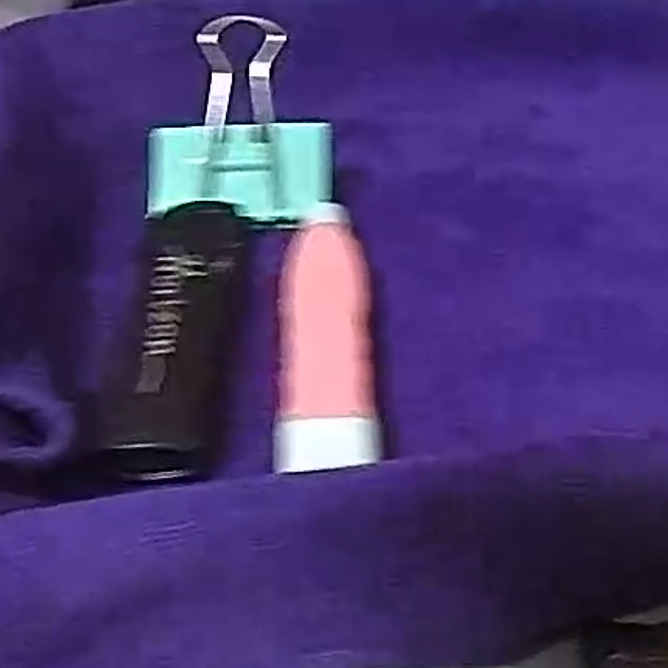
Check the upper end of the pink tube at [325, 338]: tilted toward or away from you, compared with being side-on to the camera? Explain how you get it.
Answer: Ends: upper [325, 206]; lower [326, 471]
Axis, lower to upper (right, down, forward): x=-0.01, y=-0.63, z=0.77
Result: Away
